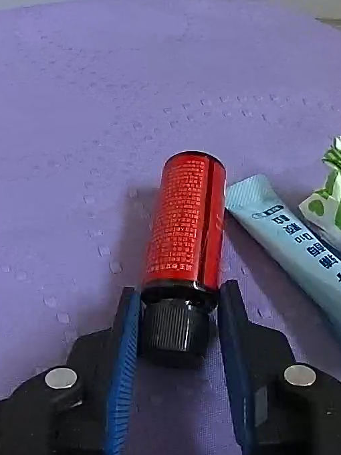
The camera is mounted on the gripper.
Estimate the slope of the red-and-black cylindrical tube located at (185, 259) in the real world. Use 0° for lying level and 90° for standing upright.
8°
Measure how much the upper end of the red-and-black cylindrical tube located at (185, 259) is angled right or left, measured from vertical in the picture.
Right by 8°
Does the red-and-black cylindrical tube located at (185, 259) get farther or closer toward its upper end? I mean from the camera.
Farther
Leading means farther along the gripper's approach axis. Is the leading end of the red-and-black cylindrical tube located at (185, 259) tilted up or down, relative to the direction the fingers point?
Up
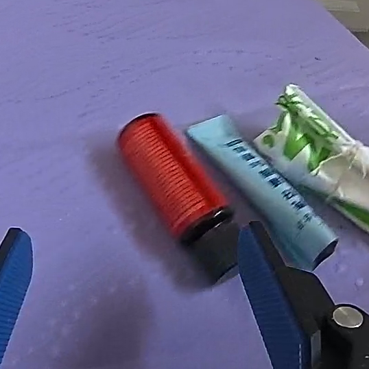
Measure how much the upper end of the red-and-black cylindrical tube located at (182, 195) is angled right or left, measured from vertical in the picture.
Left by 33°
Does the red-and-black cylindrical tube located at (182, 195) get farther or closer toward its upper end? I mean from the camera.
Farther
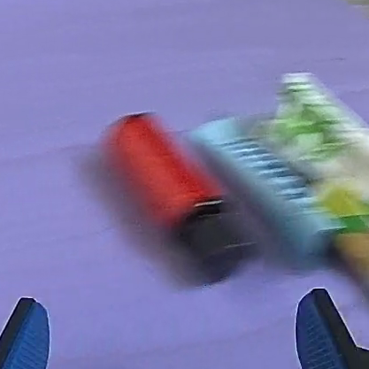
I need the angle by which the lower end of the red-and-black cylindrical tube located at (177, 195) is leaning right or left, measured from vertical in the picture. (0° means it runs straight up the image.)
Right by 39°
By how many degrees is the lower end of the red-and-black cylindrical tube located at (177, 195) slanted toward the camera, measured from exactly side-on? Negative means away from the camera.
32
